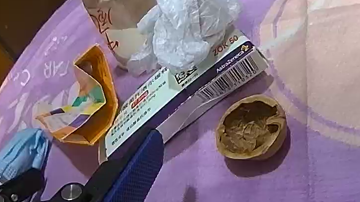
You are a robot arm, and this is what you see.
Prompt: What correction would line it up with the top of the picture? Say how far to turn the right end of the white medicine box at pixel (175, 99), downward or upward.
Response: turn it 28° down

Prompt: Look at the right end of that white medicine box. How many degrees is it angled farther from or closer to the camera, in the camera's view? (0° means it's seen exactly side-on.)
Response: 23° closer

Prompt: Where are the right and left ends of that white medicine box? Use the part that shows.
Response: (263, 53) and (89, 144)

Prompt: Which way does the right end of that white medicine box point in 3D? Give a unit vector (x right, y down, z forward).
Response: x=0.83, y=-0.43, z=-0.34

